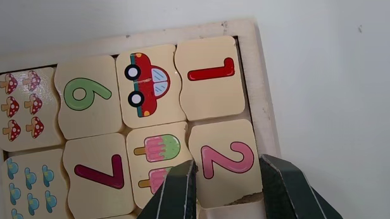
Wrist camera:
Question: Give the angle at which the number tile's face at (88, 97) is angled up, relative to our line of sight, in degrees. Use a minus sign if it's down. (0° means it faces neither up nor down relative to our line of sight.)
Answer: 16

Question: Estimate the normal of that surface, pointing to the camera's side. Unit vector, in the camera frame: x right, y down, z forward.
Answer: x=-0.06, y=-0.22, z=-0.97

